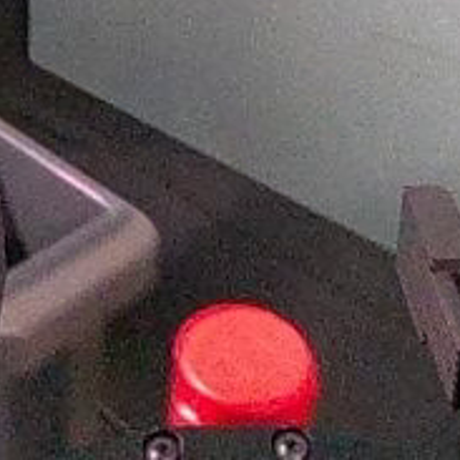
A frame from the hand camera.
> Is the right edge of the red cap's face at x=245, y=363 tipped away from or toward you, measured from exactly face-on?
away
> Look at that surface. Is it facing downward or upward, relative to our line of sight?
up
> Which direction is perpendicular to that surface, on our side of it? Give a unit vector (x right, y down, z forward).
x=0.09, y=-0.74, z=-0.67
